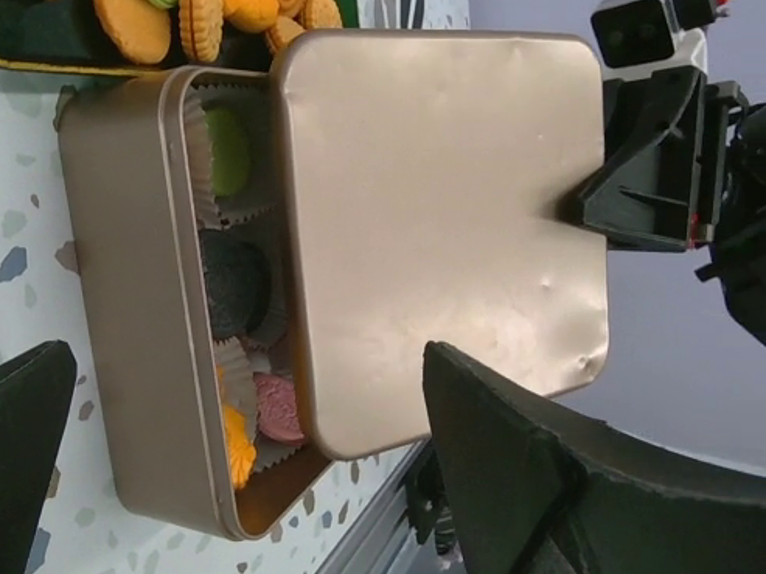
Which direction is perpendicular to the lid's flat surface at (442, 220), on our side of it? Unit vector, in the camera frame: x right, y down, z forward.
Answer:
(0.54, 0.12, -0.83)
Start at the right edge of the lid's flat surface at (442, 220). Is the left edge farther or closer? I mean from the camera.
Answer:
Closer
